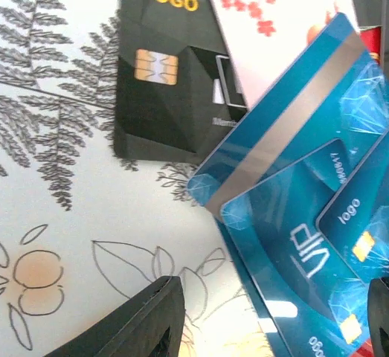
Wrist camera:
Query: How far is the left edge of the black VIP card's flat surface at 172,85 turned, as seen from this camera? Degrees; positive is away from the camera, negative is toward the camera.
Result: -11
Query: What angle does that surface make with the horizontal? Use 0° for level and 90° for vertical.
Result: 1 degree.
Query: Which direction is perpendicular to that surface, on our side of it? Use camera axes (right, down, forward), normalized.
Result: [0.24, 0.07, -0.97]
